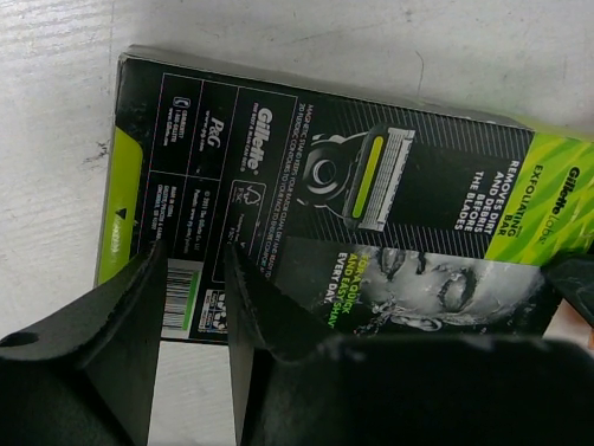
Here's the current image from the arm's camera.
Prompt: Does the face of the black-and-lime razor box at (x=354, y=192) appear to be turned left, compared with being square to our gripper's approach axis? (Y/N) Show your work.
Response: Normal (right, down, forward): x=0.28, y=0.39, z=-0.88
Fingers: x=-0.09, y=-0.81, z=0.58
Result: N

